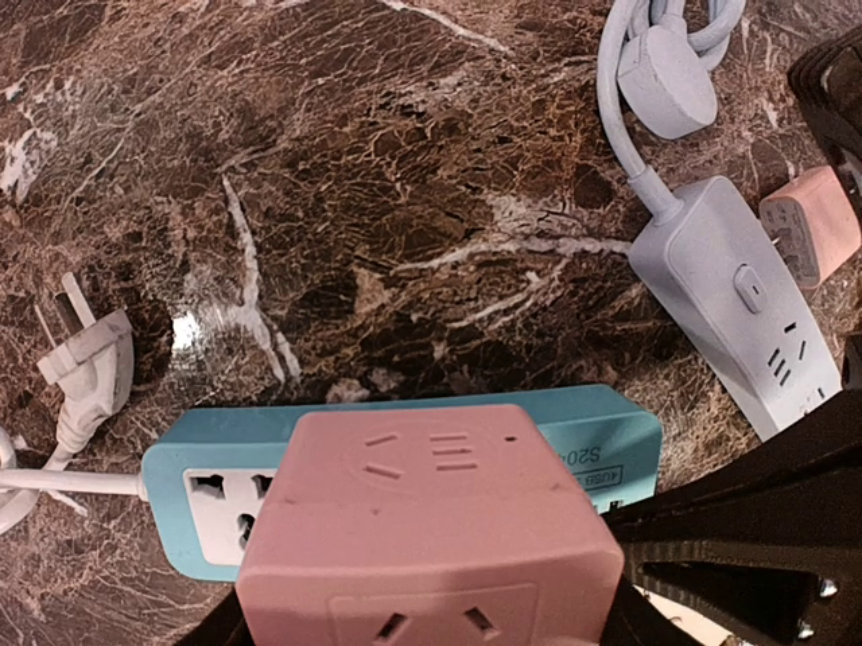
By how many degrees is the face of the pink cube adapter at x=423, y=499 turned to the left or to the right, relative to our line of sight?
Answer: left by 1°
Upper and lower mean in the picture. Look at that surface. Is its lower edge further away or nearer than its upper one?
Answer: nearer
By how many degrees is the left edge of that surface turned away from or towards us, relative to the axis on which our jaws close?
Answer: towards by 1°
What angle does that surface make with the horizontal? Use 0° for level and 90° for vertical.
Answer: 85°
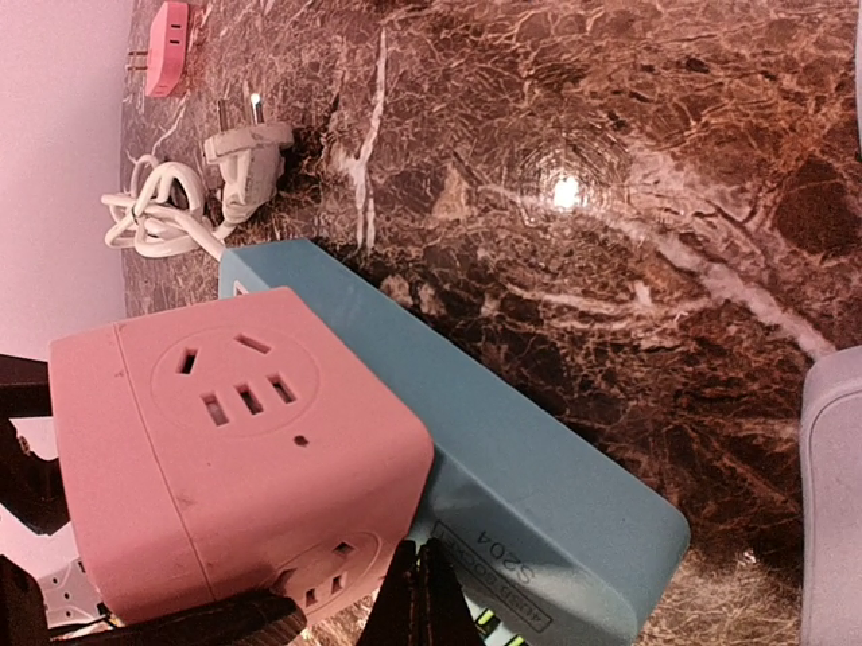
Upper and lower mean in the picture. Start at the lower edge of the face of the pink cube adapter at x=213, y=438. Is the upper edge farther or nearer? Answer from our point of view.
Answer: farther
